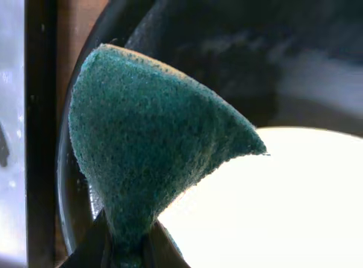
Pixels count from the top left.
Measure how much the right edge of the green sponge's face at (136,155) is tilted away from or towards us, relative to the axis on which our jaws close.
0°
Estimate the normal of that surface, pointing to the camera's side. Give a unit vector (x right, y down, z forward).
(0.22, 0.05, -0.97)
